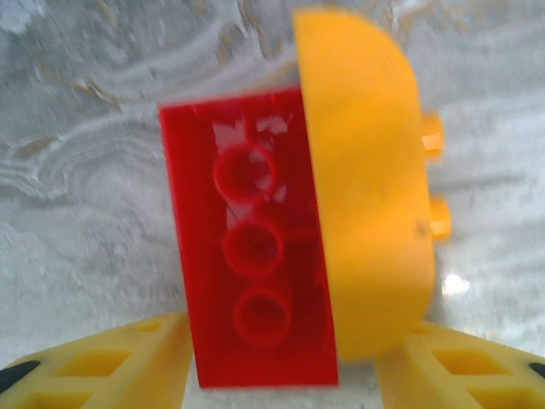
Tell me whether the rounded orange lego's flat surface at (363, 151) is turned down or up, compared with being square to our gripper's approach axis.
Up.

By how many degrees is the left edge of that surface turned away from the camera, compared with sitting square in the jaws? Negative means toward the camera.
2

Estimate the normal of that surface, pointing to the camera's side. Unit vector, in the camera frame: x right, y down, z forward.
(-0.07, 0.11, -0.99)

